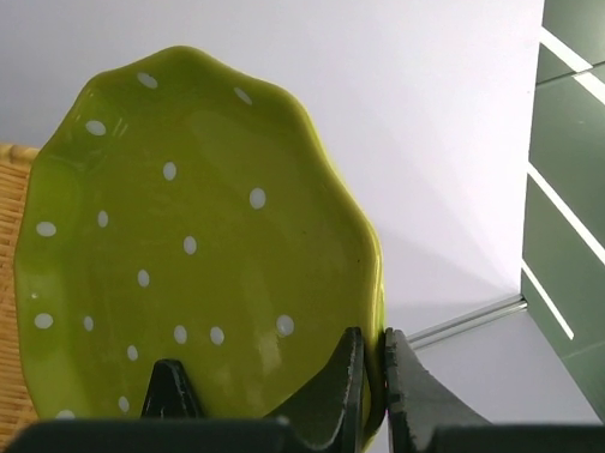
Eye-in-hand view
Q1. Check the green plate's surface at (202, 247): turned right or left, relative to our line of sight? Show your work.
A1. Normal (right, down, forward): x=-0.59, y=-0.02, z=-0.81
Result: left

